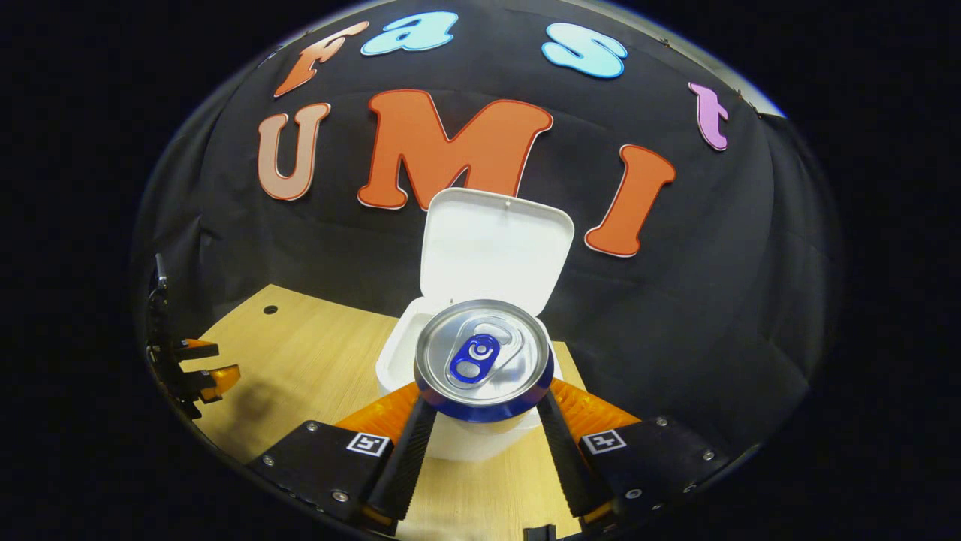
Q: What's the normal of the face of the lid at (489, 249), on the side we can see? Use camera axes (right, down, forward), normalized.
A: [-0.07, 0.45, -0.89]
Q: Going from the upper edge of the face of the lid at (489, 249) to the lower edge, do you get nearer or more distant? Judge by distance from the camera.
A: more distant
